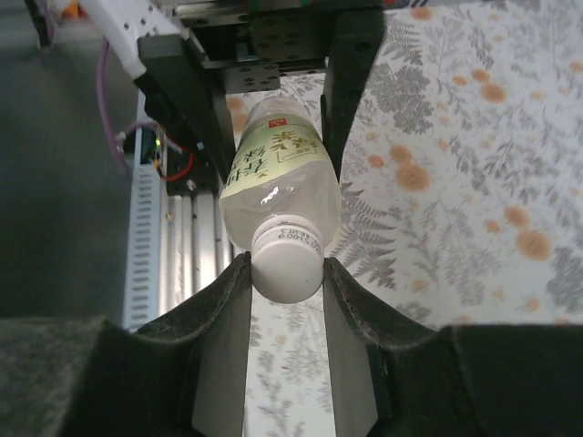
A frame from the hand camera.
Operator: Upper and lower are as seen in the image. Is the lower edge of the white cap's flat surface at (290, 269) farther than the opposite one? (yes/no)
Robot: Yes
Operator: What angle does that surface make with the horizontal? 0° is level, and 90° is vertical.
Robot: 46 degrees
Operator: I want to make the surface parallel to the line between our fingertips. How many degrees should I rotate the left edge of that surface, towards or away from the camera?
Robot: 0 degrees
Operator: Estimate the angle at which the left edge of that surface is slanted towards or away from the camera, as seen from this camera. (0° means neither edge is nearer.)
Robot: 1 degree away
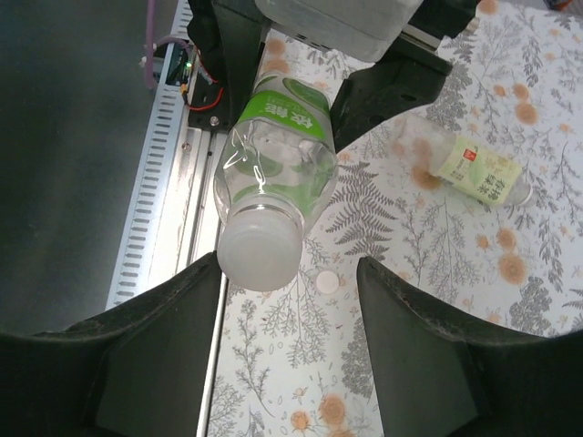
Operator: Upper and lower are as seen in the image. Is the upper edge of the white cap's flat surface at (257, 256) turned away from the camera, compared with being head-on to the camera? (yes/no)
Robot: No
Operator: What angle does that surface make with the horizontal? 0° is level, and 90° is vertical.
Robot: 43 degrees
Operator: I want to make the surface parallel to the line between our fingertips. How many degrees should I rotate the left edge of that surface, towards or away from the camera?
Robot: Turn it 1 degree away from the camera
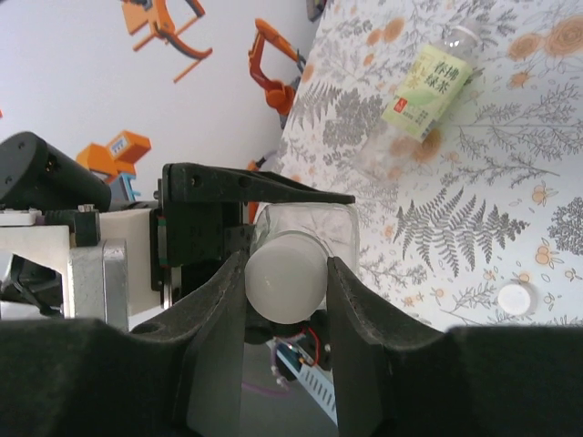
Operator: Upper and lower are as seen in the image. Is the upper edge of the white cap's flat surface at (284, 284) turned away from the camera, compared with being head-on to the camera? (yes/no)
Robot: No
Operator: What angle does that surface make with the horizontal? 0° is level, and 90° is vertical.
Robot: 60 degrees
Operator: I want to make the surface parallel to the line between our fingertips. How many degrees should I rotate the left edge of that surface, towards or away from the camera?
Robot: 0 degrees
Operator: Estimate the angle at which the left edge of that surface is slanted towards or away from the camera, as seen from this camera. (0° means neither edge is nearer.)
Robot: 1 degree away
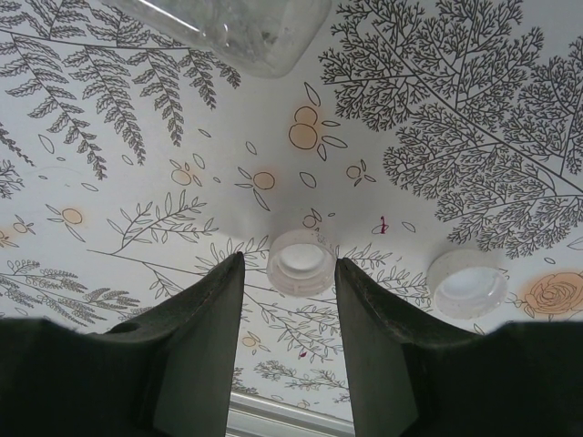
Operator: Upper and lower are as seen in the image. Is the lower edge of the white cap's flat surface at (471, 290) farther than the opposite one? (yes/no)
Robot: Yes
